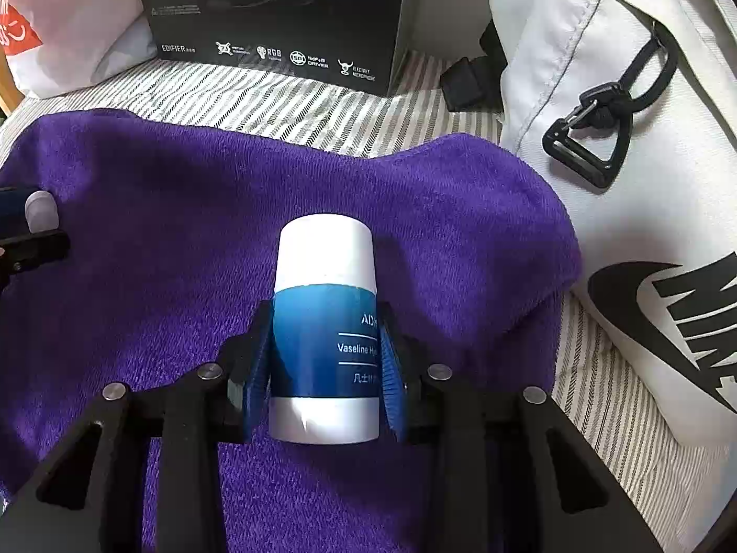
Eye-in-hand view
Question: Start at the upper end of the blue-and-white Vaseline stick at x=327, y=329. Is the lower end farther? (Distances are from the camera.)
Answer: no

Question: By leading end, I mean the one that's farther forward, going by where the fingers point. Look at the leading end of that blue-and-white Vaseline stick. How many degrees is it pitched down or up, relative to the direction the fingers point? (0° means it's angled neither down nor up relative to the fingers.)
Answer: up by 45 degrees

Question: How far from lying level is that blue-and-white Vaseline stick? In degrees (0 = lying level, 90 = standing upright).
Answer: 2 degrees

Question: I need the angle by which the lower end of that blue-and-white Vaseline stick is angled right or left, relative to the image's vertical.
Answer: 0 degrees

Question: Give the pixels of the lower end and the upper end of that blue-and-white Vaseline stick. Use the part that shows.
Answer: x=326, y=444 and x=327, y=214

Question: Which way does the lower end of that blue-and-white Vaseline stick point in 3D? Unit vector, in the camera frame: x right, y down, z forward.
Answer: (0.05, 0.93, -0.36)

